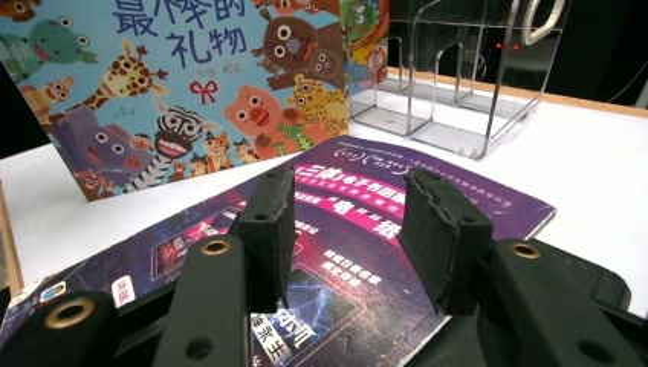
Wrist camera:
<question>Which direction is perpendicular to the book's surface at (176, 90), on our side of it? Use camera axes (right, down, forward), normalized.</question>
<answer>[0.27, 0.52, -0.81]</answer>
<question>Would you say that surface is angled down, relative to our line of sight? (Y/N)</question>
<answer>Y</answer>
